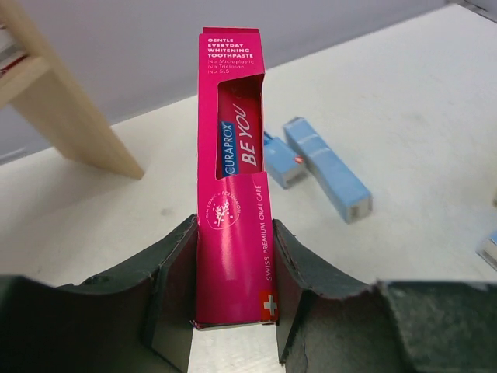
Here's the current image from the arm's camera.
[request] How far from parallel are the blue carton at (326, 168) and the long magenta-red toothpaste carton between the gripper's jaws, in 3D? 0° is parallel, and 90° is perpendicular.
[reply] 22°
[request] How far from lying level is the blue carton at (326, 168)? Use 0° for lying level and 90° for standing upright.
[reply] 2°
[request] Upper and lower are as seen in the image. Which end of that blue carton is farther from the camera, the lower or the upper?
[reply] the upper end
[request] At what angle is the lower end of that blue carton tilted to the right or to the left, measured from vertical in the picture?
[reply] to the right by 37°
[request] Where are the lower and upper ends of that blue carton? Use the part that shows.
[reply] (364, 217) and (290, 120)
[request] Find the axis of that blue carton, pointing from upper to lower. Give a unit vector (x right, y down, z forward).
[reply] x=0.36, y=0.71, z=-0.61
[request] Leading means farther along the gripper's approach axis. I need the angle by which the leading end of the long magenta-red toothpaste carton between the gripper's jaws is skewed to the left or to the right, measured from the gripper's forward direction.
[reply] to the left by 3°
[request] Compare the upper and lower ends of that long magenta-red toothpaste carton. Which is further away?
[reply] the upper end
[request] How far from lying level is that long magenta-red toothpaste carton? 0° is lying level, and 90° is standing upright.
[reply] 10°
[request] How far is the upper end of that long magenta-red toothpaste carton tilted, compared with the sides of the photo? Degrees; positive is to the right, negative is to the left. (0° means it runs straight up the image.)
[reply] -1
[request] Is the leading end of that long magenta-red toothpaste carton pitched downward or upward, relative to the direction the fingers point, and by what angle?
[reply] upward by 11°
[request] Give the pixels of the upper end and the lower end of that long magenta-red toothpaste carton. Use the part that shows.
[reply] (228, 28) and (236, 327)
